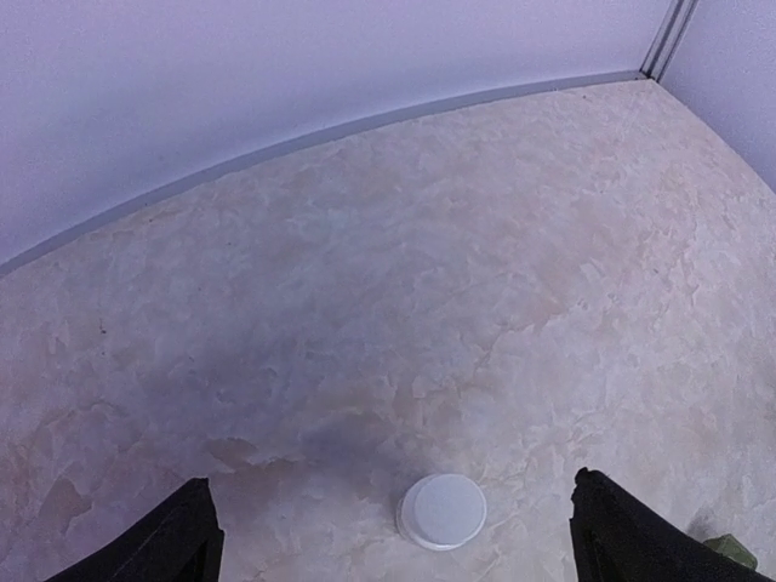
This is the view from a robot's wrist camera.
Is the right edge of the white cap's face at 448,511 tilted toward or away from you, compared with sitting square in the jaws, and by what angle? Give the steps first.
Normal (right, down, forward): (0.06, -0.47, -0.88)
Line between the fingertips: (1.00, -0.02, -0.01)
Result: 5 degrees away
